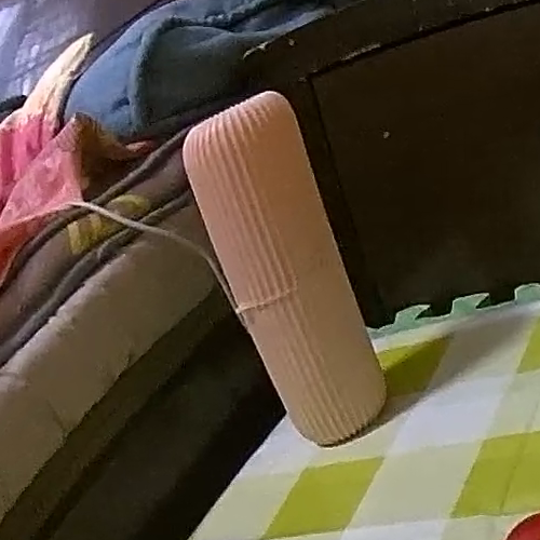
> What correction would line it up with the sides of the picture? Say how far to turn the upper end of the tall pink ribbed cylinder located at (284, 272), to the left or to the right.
Turn it right by 21 degrees
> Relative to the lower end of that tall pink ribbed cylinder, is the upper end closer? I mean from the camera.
Yes
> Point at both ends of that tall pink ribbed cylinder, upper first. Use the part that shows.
(229, 108) and (353, 435)
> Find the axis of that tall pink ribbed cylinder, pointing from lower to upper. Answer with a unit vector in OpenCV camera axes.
[-0.41, -0.88, -0.24]
